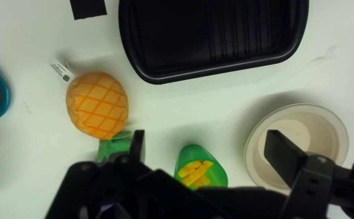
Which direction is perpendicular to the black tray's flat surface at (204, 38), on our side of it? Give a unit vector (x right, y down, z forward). (0.07, 0.28, -0.96)
